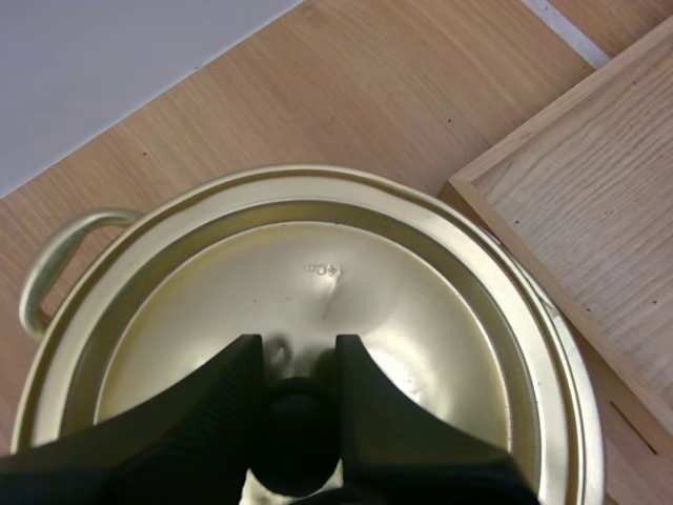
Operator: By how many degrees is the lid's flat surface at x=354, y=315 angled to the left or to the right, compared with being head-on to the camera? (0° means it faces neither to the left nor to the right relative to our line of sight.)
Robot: 0 degrees
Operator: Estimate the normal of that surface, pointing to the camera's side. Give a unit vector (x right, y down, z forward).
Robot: x=-0.04, y=-0.20, z=-0.98
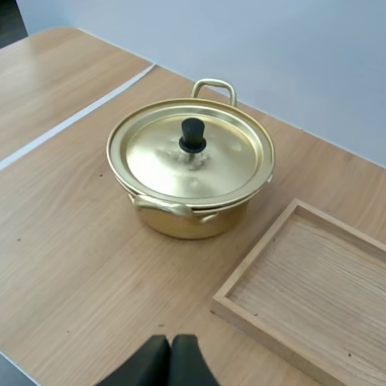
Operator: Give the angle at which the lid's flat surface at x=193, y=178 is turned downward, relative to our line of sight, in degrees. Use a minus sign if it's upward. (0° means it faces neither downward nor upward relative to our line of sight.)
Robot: -47
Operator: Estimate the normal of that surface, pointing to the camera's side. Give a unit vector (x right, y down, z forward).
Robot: x=0.02, y=-0.71, z=-0.70
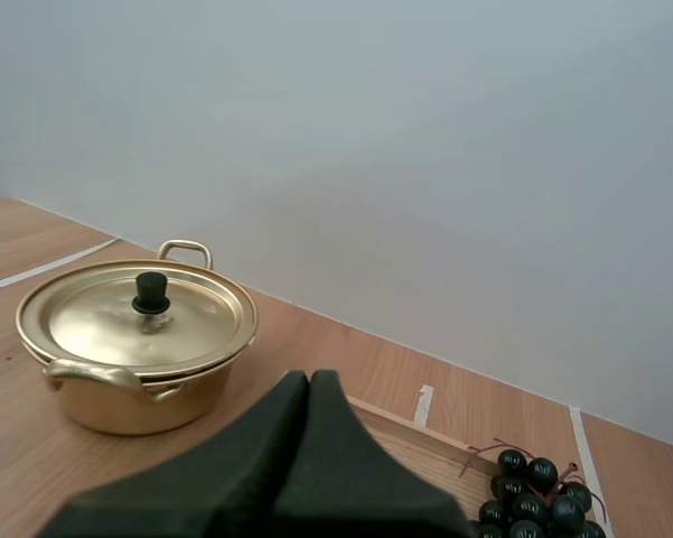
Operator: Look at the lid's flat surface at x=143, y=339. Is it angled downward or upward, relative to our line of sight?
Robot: up
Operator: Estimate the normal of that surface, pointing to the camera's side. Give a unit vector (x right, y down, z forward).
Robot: x=0.21, y=-0.89, z=-0.39
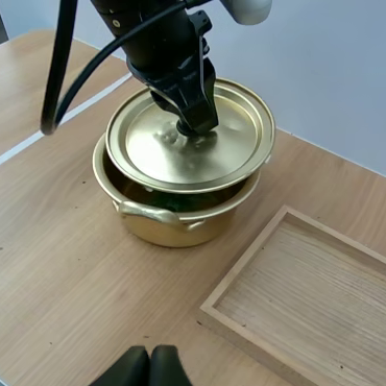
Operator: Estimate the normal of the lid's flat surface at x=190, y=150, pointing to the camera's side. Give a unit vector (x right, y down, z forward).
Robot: x=-0.04, y=-0.63, z=-0.77
